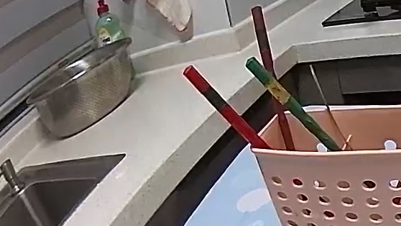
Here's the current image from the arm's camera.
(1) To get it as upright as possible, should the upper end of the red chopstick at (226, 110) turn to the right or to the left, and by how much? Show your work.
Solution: Ends: upper (185, 67); lower (267, 153)
Axis, lower to upper (right, down, forward): [-0.69, -0.64, -0.33]
Up: [-0.35, -0.88, -0.33]
Result: turn it right by 24 degrees
